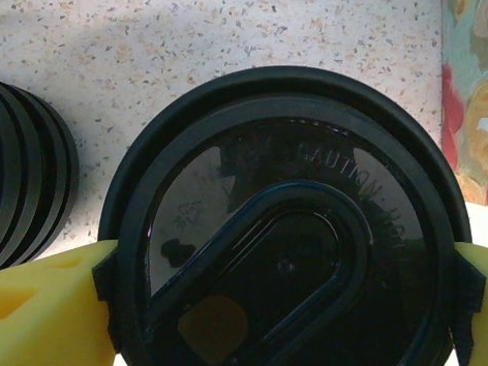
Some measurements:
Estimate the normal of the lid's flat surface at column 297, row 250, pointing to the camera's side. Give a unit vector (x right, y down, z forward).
x=-0.08, y=0.05, z=-1.00
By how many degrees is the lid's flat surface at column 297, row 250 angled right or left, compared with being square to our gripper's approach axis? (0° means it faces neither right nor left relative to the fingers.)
2° right
